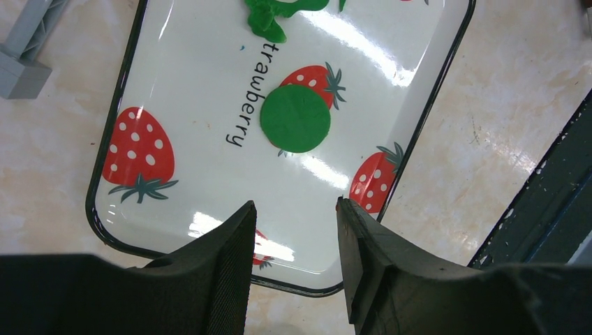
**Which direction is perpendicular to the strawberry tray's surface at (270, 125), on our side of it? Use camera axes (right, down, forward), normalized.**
x=0.15, y=0.23, z=-0.96

